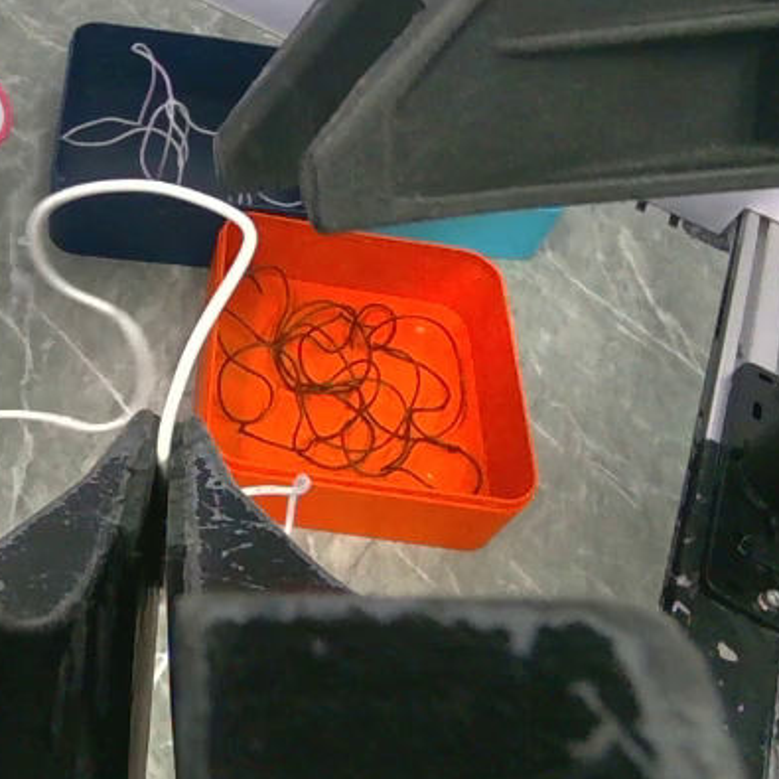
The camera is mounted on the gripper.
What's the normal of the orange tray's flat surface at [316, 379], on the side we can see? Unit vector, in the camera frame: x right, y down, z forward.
(0.33, -0.55, -0.77)
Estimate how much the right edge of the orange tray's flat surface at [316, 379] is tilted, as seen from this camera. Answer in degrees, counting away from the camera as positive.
19
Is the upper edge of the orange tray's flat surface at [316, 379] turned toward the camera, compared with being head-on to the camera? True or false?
False.
